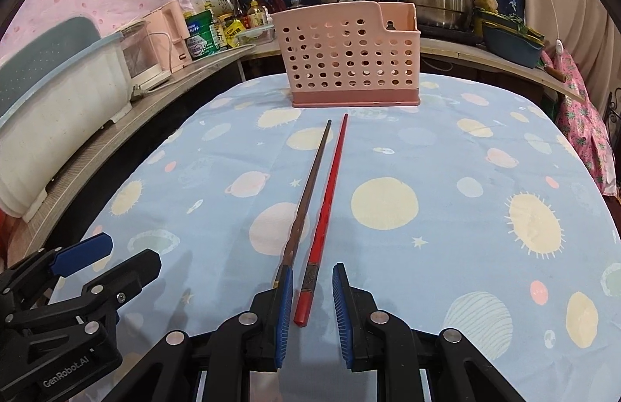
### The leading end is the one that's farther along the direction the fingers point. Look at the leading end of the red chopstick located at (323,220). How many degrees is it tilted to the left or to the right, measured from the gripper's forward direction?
right by 14°

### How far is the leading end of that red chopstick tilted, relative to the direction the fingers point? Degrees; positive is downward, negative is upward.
-36

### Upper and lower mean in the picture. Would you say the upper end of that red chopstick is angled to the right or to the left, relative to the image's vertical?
right

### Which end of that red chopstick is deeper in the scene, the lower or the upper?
upper

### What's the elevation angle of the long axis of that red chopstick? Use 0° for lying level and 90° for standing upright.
0°

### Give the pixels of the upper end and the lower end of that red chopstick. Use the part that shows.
(346,113) and (298,326)

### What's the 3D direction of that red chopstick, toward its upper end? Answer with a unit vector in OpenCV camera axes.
[0.21, -0.72, 0.66]

